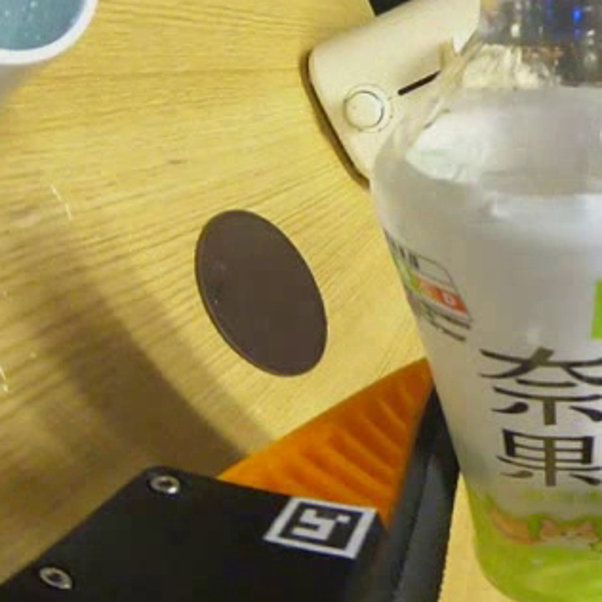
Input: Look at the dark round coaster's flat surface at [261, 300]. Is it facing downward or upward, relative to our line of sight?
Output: upward
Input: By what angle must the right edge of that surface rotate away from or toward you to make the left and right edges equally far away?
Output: turn it 45° toward me
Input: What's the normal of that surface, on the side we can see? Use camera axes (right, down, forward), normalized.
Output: [0.71, -0.33, -0.62]
